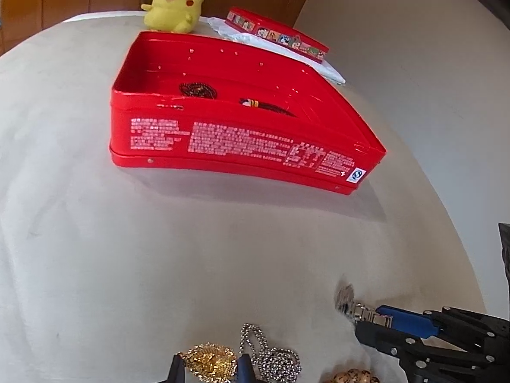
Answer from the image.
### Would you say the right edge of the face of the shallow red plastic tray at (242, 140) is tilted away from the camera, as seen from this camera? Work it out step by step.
Normal (right, down, forward): x=0.21, y=0.72, z=-0.66
Result: Yes.

